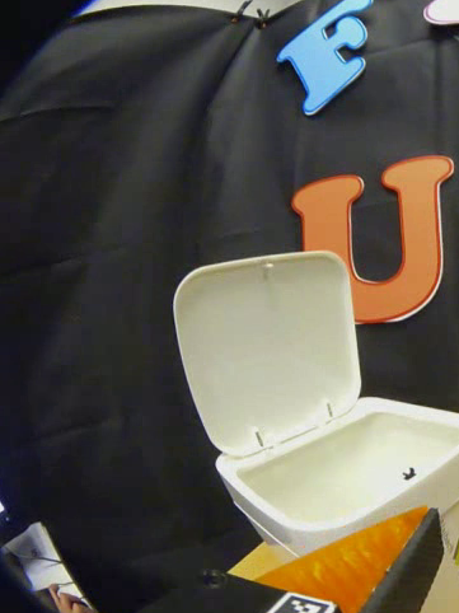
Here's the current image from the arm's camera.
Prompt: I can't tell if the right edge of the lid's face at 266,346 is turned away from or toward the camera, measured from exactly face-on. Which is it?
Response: Away from the camera

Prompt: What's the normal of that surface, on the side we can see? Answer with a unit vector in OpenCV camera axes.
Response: x=0.37, y=0.03, z=-0.93

